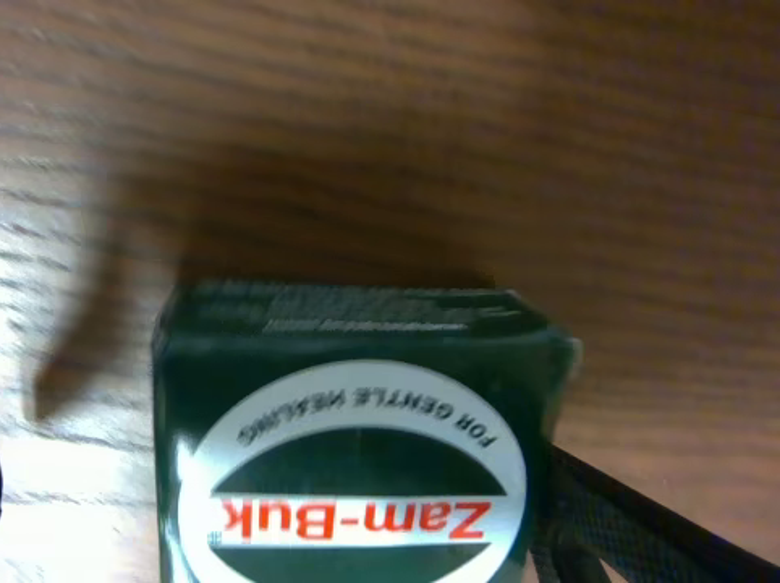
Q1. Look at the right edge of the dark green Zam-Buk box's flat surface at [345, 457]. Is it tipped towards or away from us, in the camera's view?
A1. away

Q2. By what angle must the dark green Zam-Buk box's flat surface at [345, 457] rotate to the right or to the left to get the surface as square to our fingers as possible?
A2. turn it left by 4 degrees

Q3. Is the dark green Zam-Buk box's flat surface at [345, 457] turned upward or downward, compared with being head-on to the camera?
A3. down

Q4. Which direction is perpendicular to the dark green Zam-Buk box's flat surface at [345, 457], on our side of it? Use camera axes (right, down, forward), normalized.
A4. [0.29, 0.23, -0.93]

